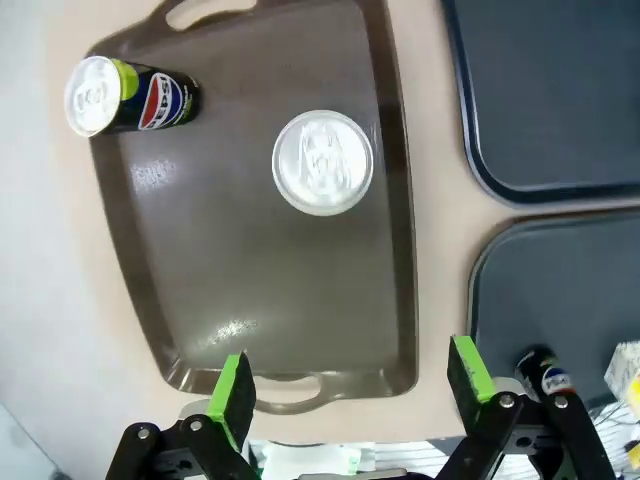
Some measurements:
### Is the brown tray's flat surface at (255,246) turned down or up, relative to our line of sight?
down

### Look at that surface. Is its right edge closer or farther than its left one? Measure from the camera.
closer

